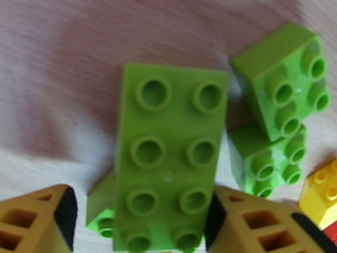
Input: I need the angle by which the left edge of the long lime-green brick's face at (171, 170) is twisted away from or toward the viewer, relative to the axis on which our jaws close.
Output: 4° toward
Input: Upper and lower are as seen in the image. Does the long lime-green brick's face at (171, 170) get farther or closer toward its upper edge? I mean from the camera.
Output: Closer
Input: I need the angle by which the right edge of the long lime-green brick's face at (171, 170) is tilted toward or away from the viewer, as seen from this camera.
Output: 13° away
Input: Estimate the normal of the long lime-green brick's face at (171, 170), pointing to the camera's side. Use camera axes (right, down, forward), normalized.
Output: x=0.19, y=0.28, z=-0.94
